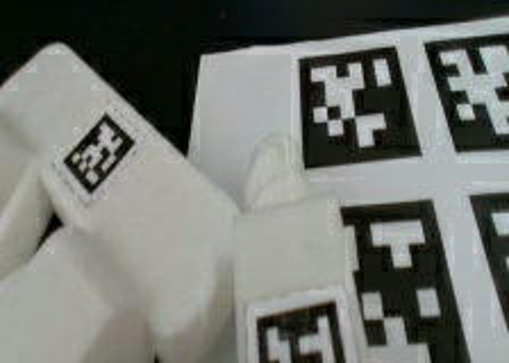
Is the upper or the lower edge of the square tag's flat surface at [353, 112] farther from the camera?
upper
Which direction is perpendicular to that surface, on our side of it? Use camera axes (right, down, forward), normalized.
(-0.10, -0.74, -0.66)
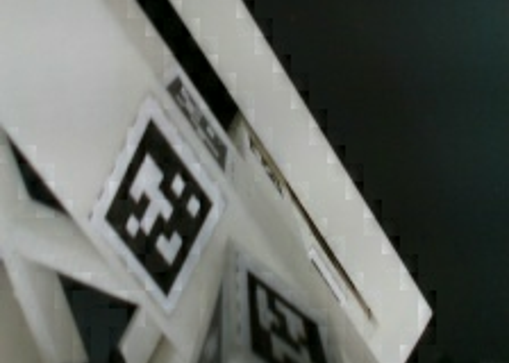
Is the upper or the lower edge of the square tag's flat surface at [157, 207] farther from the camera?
lower
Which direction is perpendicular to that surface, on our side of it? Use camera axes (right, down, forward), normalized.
(0.06, 0.26, -0.96)
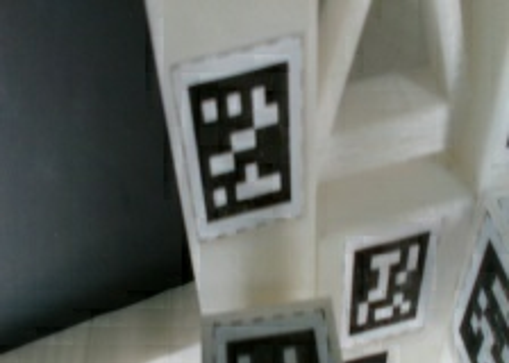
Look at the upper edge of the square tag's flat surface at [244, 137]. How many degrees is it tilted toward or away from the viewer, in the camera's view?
toward by 32 deg
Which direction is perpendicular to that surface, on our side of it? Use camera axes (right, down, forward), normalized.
(0.07, 0.59, -0.81)
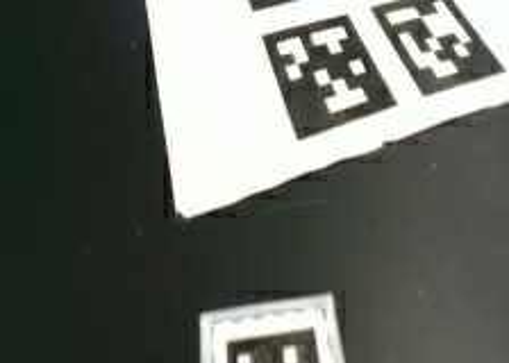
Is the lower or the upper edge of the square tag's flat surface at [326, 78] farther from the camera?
upper
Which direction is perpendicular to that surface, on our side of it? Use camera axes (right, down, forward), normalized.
(0.01, -0.74, -0.67)
